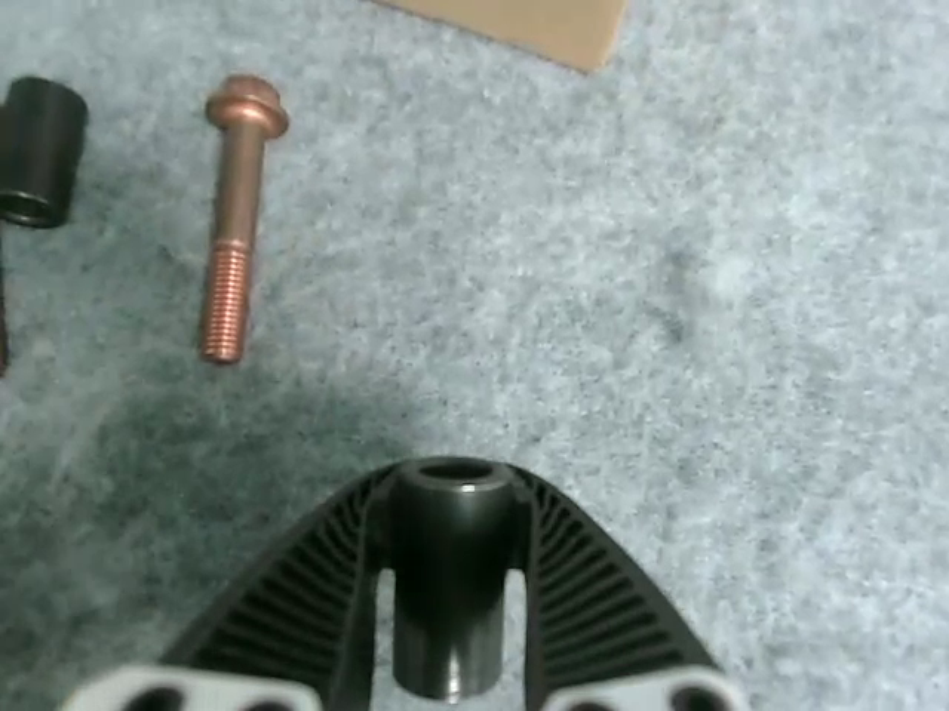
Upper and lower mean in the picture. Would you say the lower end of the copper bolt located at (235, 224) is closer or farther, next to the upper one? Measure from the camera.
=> closer
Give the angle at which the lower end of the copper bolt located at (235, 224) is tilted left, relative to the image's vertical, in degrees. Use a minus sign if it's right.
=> 7
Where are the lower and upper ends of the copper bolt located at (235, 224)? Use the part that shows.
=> (218, 363) and (252, 76)
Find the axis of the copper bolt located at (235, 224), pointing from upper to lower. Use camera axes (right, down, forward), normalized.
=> x=-0.03, y=0.97, z=-0.23
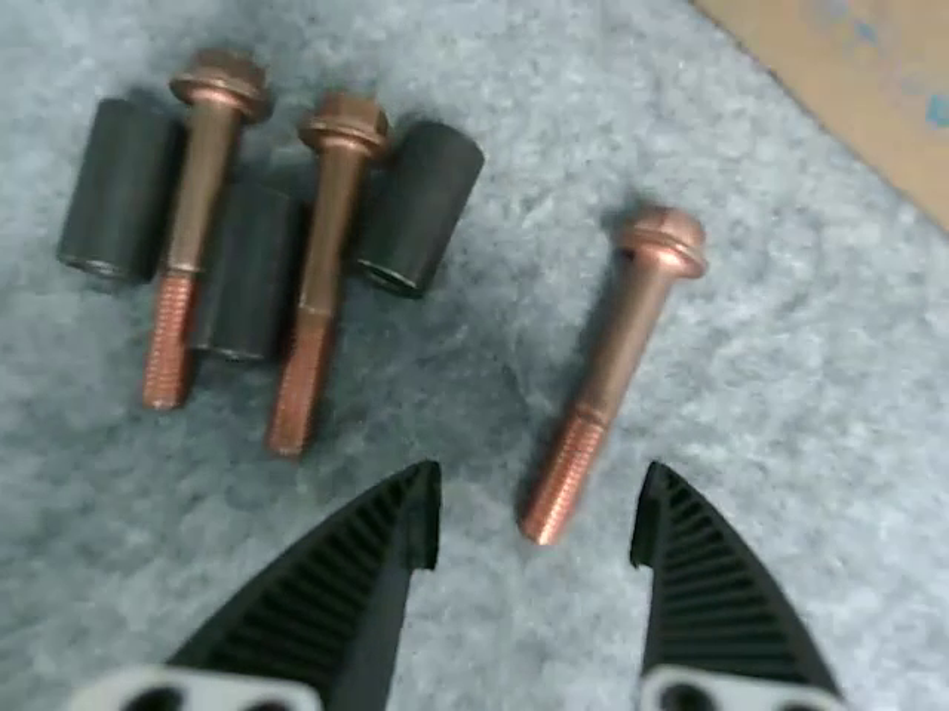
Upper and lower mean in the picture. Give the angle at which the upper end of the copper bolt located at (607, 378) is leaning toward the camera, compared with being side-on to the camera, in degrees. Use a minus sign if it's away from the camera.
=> -6
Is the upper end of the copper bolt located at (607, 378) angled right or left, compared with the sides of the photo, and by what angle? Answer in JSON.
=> {"direction": "right", "degrees": 24}
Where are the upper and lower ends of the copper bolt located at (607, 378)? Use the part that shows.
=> (683, 212) and (534, 542)
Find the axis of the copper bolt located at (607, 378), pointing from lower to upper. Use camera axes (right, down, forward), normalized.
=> x=0.42, y=-0.91, z=0.05
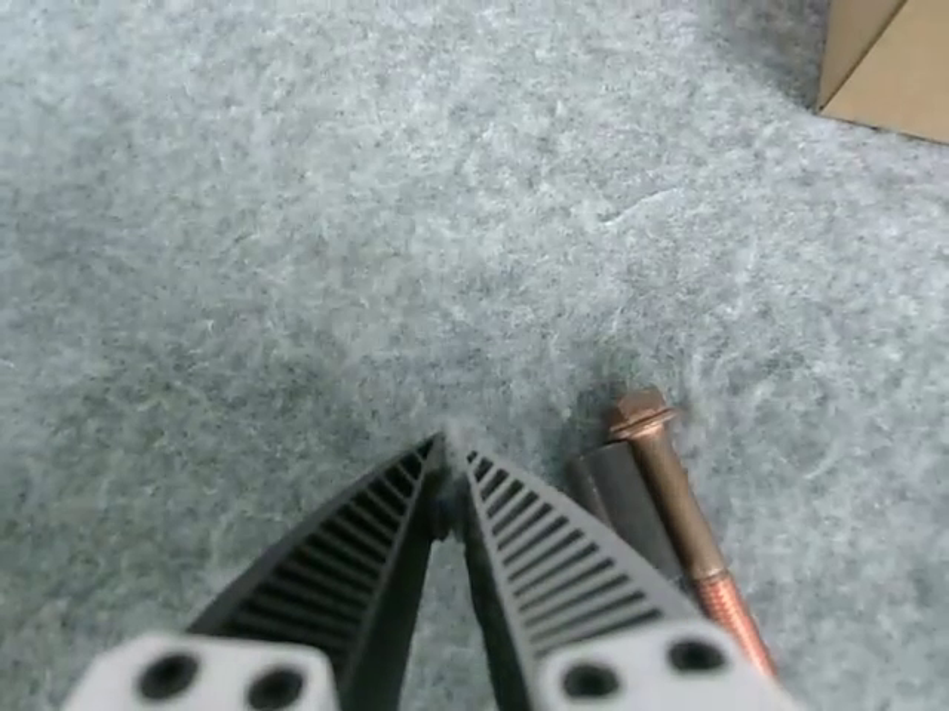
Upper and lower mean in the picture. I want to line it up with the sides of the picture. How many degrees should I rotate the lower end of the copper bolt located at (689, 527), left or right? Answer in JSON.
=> {"turn": "left", "degrees": 25}
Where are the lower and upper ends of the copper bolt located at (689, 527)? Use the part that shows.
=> (761, 680) and (627, 395)
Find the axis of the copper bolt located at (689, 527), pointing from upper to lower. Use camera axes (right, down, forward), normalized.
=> x=0.39, y=0.91, z=-0.16
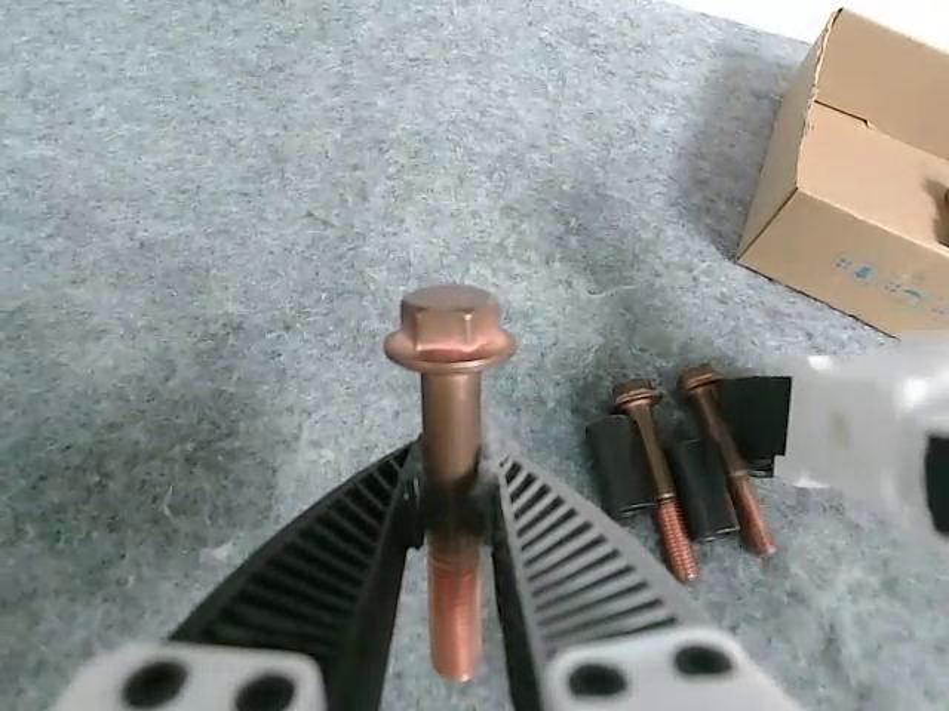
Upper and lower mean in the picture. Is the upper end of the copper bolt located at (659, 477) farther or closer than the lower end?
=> farther
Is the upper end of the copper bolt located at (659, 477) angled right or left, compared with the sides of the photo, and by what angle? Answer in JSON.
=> {"direction": "left", "degrees": 15}
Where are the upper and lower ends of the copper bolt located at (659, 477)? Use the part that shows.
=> (633, 379) and (688, 582)
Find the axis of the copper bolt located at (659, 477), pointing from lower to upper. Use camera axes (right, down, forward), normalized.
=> x=-0.16, y=-0.92, z=0.37
